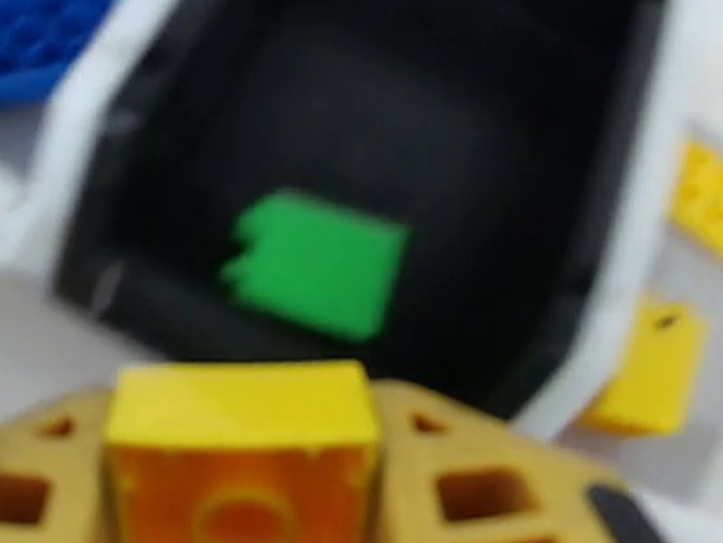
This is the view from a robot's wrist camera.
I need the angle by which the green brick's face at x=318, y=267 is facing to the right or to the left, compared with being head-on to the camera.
9 degrees to the right

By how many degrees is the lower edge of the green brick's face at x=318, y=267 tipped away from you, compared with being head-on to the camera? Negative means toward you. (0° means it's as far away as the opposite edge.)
-9

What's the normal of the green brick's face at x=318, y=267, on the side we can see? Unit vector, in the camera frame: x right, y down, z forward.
x=0.21, y=-0.15, z=-0.97

